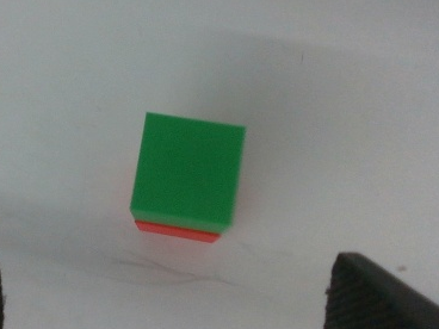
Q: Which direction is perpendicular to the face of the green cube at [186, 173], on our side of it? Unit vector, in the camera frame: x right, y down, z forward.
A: x=0.08, y=-0.15, z=-0.99
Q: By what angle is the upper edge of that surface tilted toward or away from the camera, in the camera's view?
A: away from the camera by 8°
